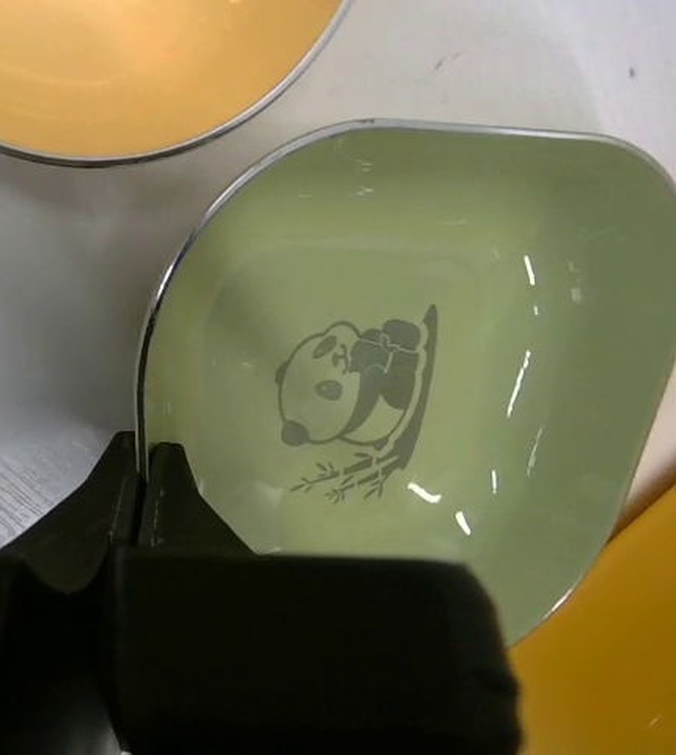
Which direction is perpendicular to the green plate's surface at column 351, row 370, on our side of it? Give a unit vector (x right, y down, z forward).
[0.49, 0.37, -0.79]
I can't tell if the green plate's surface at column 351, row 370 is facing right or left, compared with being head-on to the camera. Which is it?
right
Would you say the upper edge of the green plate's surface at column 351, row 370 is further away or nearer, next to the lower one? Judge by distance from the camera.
nearer
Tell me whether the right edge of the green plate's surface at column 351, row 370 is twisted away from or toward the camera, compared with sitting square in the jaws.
away
